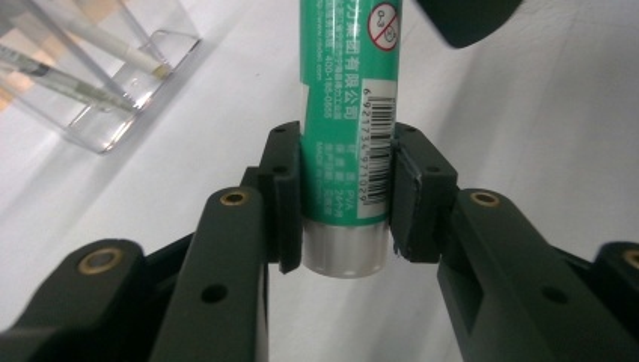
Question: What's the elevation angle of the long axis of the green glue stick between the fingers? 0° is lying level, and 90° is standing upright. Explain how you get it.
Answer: Ends: upper (352, 0); lower (344, 276)
Axis, lower to upper (right, down, forward): x=0.01, y=-0.97, z=-0.24
Up: x=-0.21, y=-0.48, z=-0.85
Result: 42°

